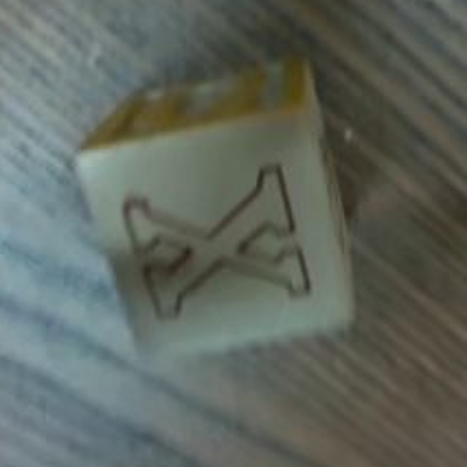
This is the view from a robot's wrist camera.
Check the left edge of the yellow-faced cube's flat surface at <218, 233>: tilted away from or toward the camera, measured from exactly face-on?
Away.

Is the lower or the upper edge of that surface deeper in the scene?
Lower.

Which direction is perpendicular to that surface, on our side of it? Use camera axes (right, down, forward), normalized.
(-0.11, 0.41, -0.91)

